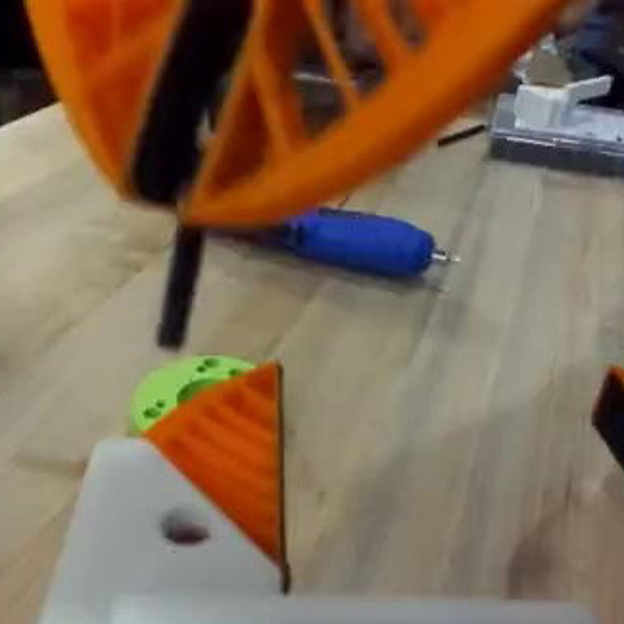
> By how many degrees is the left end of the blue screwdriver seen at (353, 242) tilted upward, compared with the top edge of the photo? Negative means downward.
7
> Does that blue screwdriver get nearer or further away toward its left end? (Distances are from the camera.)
further away
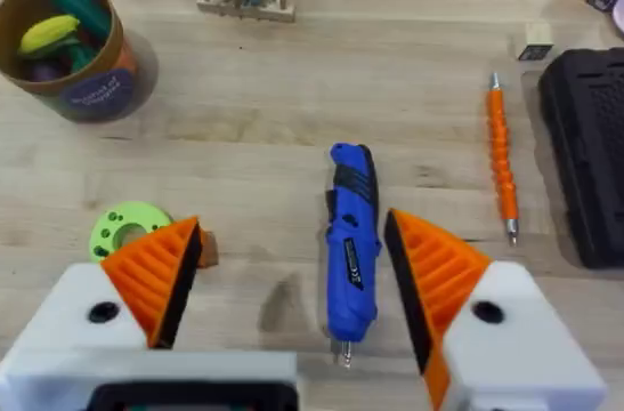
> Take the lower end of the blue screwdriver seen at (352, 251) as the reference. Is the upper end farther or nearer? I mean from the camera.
farther
